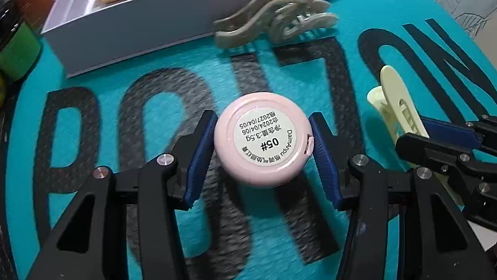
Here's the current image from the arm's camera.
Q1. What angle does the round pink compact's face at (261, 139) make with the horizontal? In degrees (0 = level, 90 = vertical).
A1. 4 degrees

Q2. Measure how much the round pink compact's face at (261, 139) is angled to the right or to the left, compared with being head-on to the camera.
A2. right by 5 degrees

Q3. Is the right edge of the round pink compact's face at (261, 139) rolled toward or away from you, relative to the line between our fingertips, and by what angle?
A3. away by 3 degrees

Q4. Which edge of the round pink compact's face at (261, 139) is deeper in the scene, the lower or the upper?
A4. upper

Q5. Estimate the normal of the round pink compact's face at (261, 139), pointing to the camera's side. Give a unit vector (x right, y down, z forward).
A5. [0.02, -0.27, -0.96]

